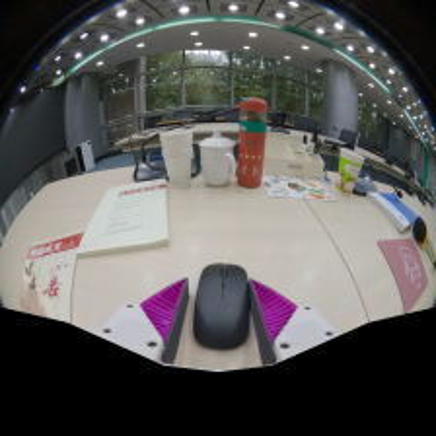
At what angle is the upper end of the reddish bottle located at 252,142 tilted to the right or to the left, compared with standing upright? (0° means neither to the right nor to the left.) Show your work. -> Ends: upper 254,98; lower 248,187
Axis, lower to upper (right, down, forward): [0.02, -0.84, -0.54]
Up: [0.00, -0.80, -0.59]
Result: 0°
